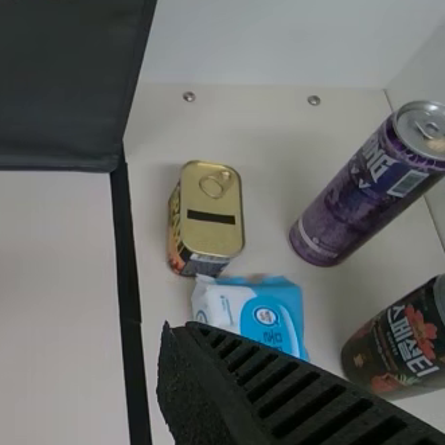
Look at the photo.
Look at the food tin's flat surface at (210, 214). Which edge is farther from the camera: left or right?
right
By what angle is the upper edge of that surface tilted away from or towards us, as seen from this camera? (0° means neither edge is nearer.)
away by 36°
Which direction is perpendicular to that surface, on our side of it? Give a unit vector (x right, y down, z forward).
x=0.31, y=-0.55, z=-0.78
